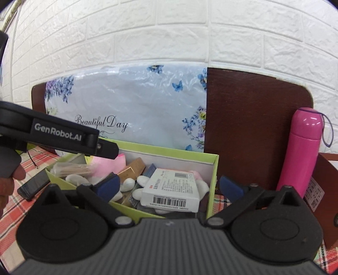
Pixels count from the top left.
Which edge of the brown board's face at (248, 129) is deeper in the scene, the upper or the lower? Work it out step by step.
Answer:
Normal (right, down, forward): x=-0.29, y=0.30, z=-0.91
Result: the lower edge
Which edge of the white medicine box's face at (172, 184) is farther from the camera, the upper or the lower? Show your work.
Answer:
Normal (right, down, forward): x=0.02, y=-0.99, z=-0.15
Result: the upper edge
